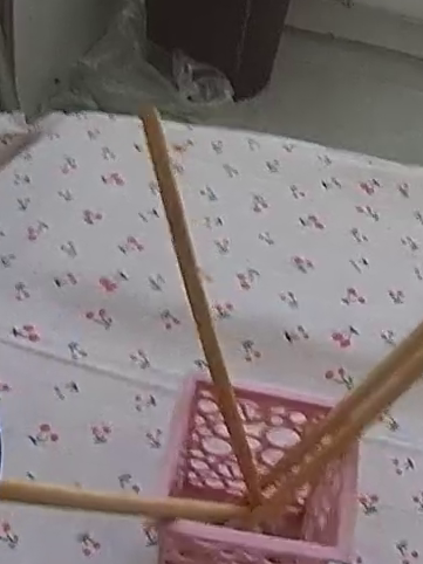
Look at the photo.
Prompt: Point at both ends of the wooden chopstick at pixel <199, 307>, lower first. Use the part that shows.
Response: <258, 504> and <147, 107>

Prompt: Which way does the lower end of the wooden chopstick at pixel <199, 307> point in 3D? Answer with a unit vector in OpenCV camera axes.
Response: [0.25, 0.95, 0.18]

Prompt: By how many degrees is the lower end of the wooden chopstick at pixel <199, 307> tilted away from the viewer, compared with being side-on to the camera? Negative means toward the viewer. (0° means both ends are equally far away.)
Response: 13

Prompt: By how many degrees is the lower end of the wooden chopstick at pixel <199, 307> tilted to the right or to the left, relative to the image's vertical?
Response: to the right by 16°

